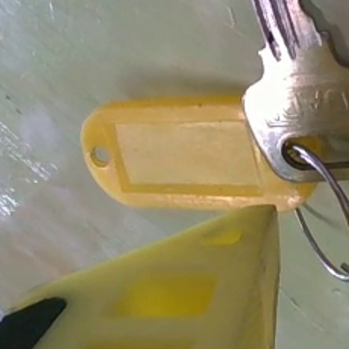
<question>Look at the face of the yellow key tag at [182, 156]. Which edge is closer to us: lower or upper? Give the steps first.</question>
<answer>Normal (right, down, forward): [-0.53, 0.57, -0.62]
Result: upper</answer>
